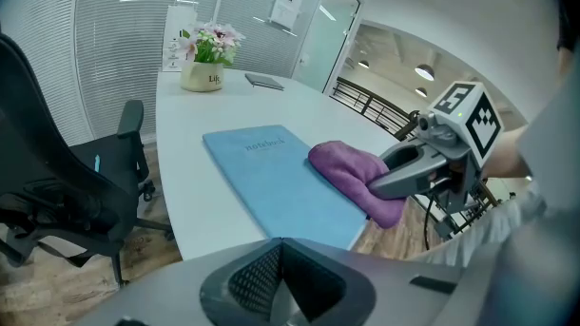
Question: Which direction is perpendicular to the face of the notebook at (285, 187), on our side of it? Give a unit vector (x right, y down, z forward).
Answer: [0.32, -0.73, -0.60]

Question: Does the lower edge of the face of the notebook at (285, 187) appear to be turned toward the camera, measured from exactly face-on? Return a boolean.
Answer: true

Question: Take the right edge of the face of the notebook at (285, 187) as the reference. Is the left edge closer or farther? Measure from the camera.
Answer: closer

